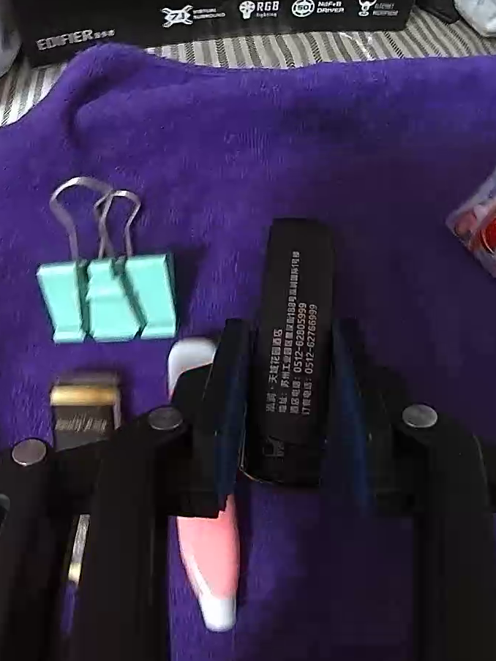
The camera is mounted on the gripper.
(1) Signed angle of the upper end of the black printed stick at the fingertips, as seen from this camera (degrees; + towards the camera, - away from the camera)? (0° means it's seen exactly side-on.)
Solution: -15
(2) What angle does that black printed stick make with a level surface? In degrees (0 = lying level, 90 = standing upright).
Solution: 1°
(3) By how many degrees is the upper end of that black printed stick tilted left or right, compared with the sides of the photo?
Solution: Right by 4°
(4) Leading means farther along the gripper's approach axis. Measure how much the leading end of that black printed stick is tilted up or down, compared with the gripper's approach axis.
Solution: Up by 44°
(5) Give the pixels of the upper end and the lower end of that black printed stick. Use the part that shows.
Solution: [303, 218] and [283, 486]
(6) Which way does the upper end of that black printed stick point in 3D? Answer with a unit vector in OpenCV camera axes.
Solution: (0.11, -0.96, 0.27)
